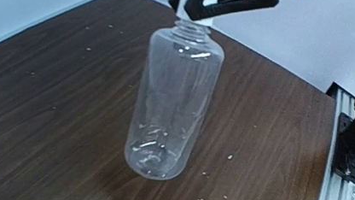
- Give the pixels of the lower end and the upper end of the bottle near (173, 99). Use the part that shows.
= (149, 178) and (192, 20)
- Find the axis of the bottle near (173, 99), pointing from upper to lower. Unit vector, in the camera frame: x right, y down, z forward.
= x=-0.24, y=0.87, z=0.43
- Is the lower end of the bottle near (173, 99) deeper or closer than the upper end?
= Deeper.
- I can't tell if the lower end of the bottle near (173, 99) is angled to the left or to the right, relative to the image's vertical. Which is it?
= To the left.
